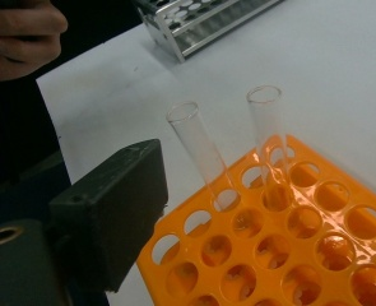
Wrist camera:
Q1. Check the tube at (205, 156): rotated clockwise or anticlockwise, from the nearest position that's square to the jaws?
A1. Anticlockwise.

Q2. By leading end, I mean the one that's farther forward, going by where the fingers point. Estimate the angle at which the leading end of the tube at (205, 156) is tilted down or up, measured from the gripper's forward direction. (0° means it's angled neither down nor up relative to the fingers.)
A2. 59° down.

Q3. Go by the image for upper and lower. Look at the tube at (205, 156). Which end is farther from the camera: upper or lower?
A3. Lower.

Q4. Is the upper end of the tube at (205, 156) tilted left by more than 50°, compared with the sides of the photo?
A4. Nope.

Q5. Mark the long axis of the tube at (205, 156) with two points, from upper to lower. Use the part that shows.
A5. (178, 104) and (231, 206)

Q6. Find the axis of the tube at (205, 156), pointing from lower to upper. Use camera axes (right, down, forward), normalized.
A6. [-0.37, -0.65, -0.66]

